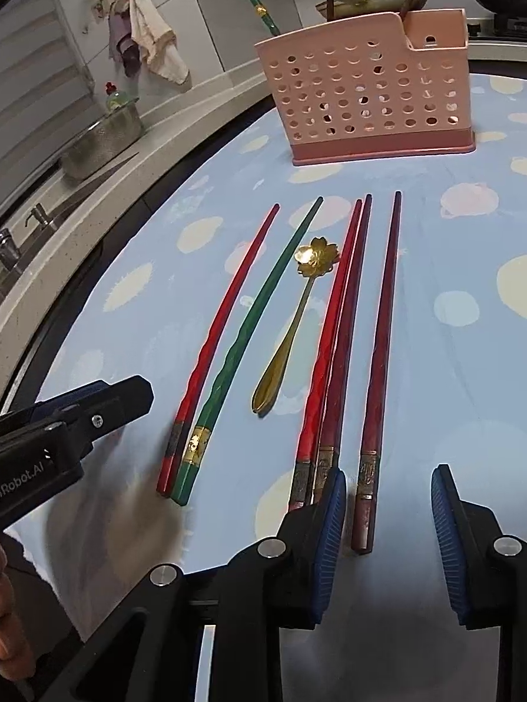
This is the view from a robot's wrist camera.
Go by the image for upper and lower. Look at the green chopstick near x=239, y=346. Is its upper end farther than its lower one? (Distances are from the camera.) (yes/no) yes
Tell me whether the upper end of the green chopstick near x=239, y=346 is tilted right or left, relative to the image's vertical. right
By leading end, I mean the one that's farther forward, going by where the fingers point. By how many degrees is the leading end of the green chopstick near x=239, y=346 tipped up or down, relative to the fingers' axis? up by 45 degrees
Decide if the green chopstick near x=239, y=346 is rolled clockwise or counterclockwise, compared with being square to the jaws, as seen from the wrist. clockwise
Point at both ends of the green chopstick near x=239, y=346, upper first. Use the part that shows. x=322, y=197 and x=177, y=504
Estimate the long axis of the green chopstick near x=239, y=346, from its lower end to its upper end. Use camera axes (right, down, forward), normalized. [0.35, -0.80, 0.48]
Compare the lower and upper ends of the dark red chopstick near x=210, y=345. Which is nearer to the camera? lower
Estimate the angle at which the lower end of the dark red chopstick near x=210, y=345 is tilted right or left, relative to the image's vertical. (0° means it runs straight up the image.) left by 22 degrees
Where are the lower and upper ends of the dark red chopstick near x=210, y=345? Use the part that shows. x=163, y=495 and x=278, y=204
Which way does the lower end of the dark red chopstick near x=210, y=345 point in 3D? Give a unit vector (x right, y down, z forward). [-0.25, 0.80, -0.55]
